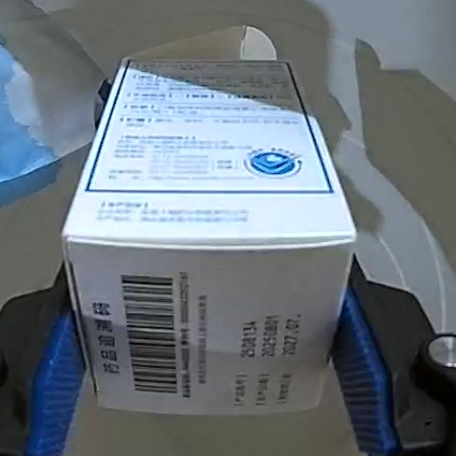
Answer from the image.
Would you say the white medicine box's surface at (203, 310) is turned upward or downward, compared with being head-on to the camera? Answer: Down
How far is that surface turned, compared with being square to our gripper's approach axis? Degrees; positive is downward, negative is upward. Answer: 12
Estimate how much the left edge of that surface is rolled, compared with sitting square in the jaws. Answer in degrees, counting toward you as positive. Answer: 0
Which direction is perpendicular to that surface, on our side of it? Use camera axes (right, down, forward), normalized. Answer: (0.02, 0.62, -0.78)
